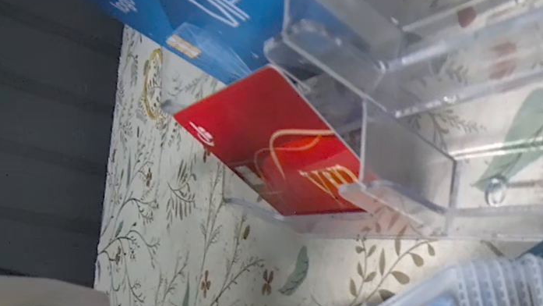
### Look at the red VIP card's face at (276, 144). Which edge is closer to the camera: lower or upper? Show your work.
Normal (right, down, forward): (-0.61, 0.68, -0.40)
Result: The upper edge.

